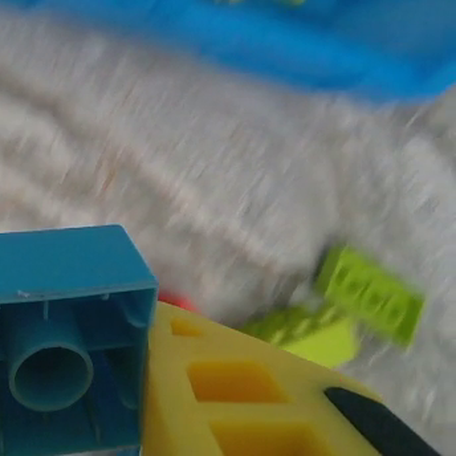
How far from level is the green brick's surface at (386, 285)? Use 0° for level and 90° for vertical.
2°
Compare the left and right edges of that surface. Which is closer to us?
the left edge
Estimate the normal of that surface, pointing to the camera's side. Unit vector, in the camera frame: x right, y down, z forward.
[0.56, 0.06, -0.83]
